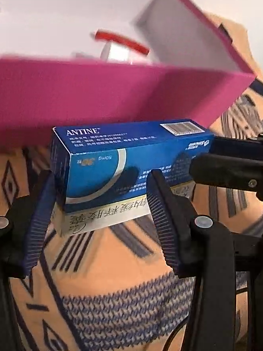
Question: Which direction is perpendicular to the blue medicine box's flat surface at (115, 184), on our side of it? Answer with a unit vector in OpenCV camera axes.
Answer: (0.51, 0.57, -0.64)

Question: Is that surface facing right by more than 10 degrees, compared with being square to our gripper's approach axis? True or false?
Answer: True.

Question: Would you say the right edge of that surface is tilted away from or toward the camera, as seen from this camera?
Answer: Away.

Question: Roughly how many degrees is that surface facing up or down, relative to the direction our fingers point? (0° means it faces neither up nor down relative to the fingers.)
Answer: 9 degrees down.

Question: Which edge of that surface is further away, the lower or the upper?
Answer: Lower.

